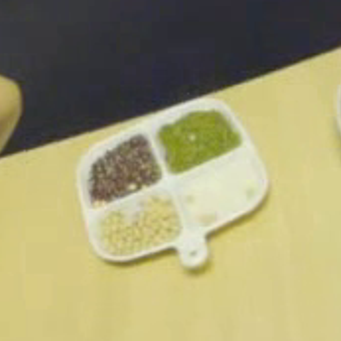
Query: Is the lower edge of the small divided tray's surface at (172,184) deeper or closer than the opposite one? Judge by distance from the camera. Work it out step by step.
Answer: Normal (right, down, forward): (-0.28, -0.62, -0.73)
Result: closer
